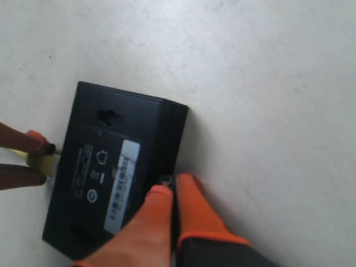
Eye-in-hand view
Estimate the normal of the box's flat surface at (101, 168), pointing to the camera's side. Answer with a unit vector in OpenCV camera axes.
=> (-0.48, -0.04, -0.88)
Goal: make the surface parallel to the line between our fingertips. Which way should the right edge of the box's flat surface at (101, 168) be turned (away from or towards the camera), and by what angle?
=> Turn it away from the camera by 30°
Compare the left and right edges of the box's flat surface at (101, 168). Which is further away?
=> Left
